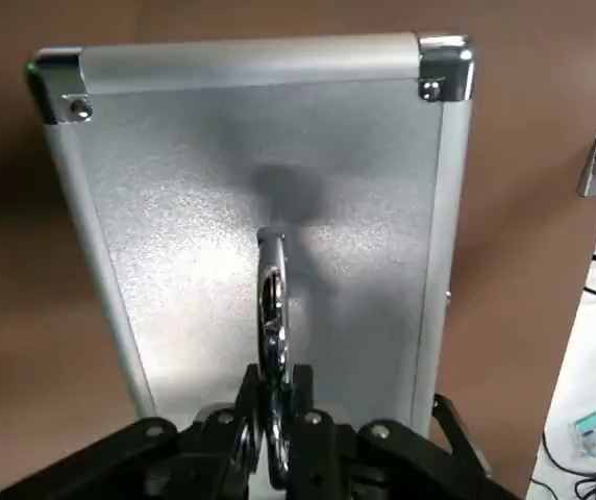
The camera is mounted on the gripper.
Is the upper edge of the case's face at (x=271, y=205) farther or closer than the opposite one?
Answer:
Closer.
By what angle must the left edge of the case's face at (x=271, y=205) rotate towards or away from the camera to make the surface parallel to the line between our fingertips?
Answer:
Turn it 7 deg away from the camera.
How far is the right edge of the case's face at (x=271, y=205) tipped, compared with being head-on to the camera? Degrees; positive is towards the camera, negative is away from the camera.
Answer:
-3
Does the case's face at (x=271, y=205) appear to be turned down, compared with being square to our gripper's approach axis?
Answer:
Yes.
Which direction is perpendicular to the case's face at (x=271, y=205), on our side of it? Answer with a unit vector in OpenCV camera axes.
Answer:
[0.10, 0.44, -0.89]
